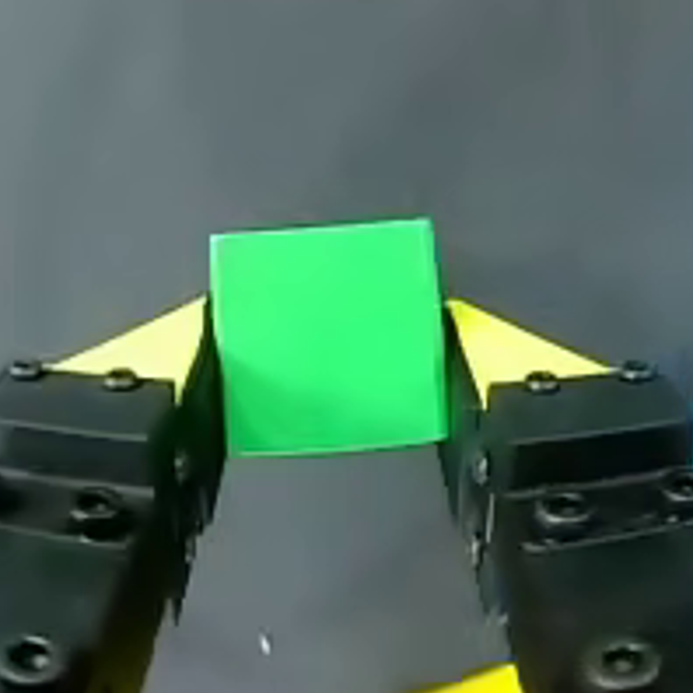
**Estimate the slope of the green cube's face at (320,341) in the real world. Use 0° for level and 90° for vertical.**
2 deg.

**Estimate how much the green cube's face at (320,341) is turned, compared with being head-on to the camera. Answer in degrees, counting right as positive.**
-3

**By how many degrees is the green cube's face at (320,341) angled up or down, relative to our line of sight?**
10 deg down.

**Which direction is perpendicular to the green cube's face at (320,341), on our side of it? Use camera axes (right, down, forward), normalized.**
[-0.01, 0.17, -0.98]

